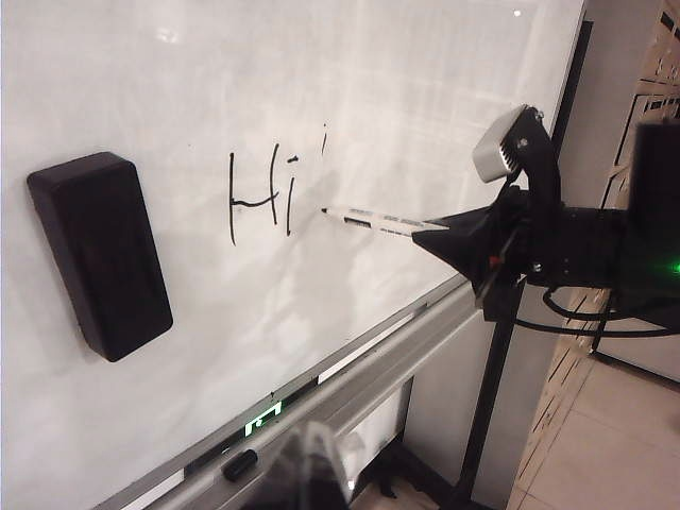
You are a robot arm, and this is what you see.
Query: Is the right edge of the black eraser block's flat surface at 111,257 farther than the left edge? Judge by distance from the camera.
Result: yep
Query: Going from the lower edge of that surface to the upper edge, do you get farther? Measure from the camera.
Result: nope
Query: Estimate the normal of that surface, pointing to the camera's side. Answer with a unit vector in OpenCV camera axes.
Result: (0.77, 0.34, -0.54)
